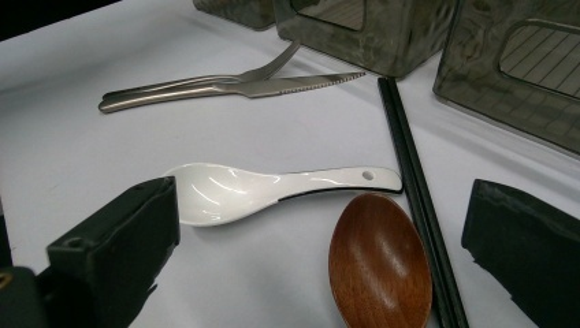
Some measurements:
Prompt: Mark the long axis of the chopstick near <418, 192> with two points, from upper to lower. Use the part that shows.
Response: <384, 76> and <457, 327>

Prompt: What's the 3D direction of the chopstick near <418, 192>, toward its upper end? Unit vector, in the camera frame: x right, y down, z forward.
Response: (0.05, -0.75, 0.66)

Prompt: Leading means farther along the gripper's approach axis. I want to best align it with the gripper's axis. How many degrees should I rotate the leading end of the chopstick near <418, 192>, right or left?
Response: turn it 3° left

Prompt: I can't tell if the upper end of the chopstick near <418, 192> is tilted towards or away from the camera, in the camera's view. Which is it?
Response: away from the camera

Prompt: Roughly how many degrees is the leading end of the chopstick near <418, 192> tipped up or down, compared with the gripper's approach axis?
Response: 31° up

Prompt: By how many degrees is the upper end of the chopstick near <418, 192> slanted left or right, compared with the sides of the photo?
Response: 16° left

